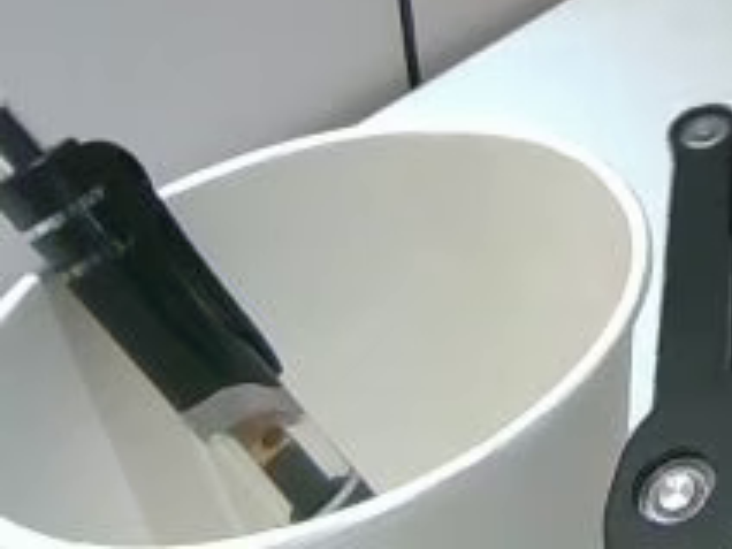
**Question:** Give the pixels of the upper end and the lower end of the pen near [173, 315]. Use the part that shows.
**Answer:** [10, 100] and [334, 528]

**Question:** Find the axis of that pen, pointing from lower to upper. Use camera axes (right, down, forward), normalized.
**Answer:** x=-0.57, y=-0.79, z=-0.23

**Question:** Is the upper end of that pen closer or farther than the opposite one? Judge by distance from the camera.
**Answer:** closer

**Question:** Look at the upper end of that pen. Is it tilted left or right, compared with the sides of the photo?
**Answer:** left

